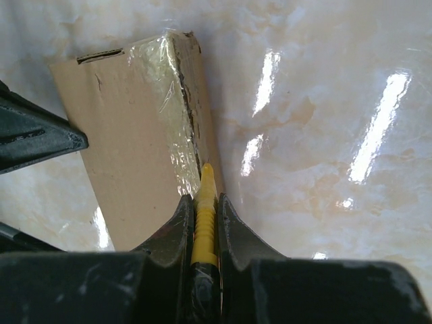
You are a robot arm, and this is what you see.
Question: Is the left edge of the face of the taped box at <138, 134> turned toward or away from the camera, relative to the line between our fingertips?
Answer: Away from the camera

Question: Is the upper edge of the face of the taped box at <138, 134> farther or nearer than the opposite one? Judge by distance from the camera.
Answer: Nearer

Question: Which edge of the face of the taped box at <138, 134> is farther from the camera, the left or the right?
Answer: The left edge

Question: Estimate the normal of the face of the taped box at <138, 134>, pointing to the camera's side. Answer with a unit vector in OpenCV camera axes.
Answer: (-0.43, 0.38, -0.82)

